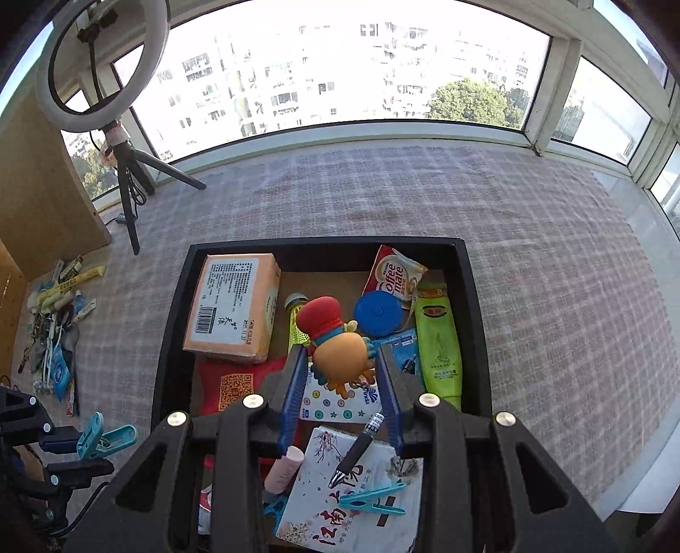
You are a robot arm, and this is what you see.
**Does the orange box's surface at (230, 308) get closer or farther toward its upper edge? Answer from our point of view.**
Farther.

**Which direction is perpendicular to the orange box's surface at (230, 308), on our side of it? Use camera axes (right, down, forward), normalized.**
x=-0.05, y=-0.50, z=-0.86

